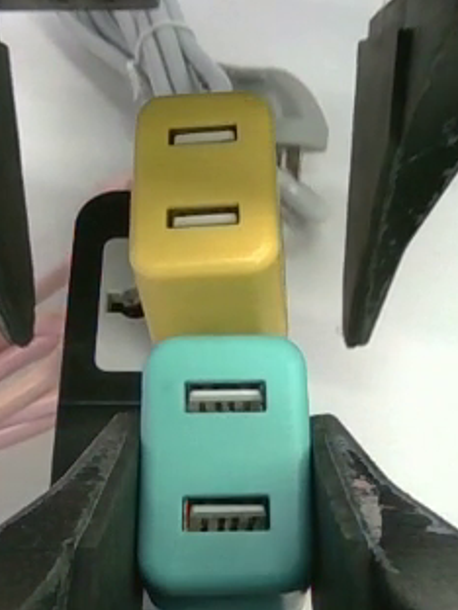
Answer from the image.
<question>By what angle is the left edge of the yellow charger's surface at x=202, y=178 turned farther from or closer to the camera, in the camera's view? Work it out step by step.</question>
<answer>Normal (right, down, forward): (-0.07, -0.44, -0.90)
Result: Farther by 7°</answer>
